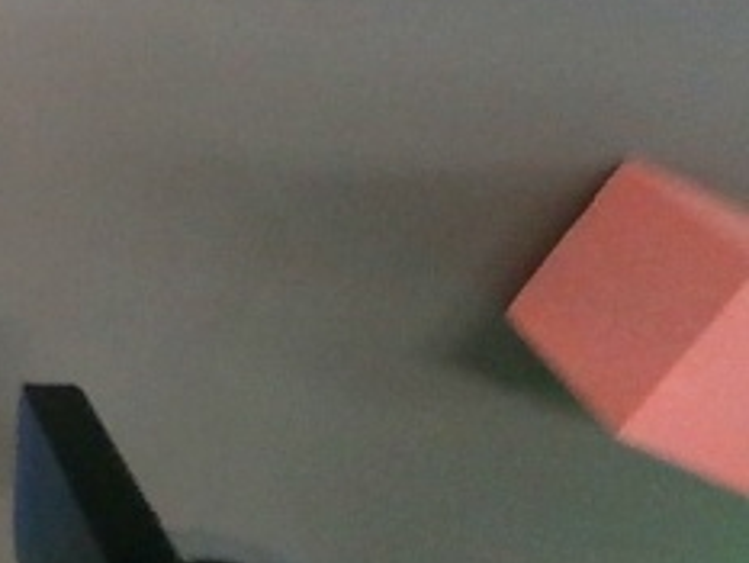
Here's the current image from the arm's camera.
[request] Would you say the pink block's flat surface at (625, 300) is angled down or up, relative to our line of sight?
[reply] Up
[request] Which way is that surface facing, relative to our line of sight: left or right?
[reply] Left
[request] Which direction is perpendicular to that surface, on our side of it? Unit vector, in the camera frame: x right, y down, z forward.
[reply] x=-0.76, y=-0.37, z=-0.54
